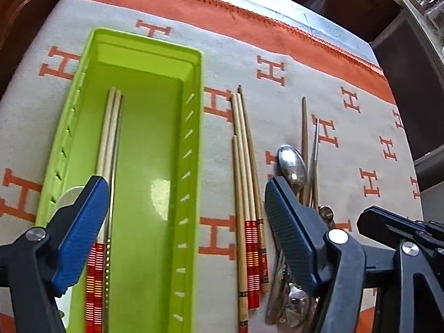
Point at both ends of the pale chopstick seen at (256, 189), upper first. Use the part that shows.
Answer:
(240, 84) and (266, 293)
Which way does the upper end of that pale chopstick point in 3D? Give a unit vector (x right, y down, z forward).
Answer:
(-0.09, -0.94, 0.32)
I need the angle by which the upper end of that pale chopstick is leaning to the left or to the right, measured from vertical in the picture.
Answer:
7 degrees left
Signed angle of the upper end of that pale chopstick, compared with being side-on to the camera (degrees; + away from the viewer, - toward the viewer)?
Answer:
15
